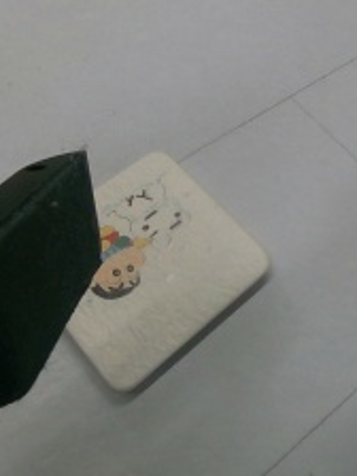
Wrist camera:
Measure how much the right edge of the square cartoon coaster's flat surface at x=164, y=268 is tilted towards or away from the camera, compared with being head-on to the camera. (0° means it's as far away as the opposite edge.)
Towards the camera by 9°.
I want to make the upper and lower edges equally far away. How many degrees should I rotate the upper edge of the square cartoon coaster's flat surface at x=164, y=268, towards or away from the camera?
Turn it towards the camera by 21°.
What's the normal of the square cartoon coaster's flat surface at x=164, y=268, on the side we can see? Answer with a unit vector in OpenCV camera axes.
x=-0.11, y=-0.42, z=-0.90
